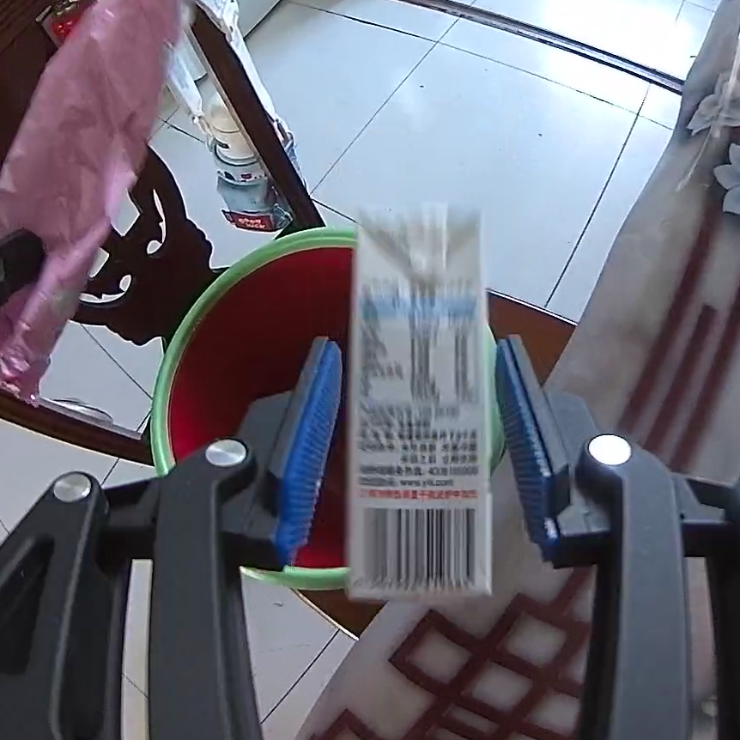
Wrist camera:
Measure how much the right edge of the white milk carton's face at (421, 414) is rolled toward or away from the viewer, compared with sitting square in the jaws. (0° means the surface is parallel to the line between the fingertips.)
3° toward the viewer

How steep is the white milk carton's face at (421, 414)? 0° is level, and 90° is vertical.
10°

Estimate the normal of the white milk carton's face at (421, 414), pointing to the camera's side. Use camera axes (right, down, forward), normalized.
(-0.14, -0.09, -0.99)

